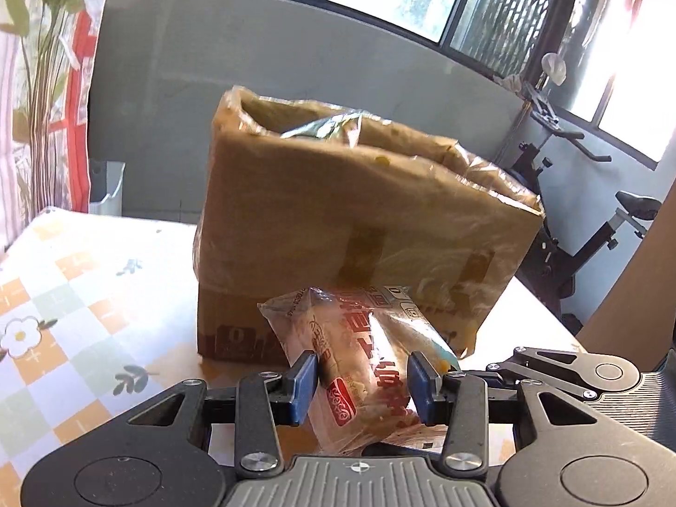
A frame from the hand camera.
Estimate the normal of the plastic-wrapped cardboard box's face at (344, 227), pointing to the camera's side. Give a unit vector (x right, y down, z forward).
x=0.17, y=0.55, z=-0.82

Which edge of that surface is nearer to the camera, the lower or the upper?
Upper.

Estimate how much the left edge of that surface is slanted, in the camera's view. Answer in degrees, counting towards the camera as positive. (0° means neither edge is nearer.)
12

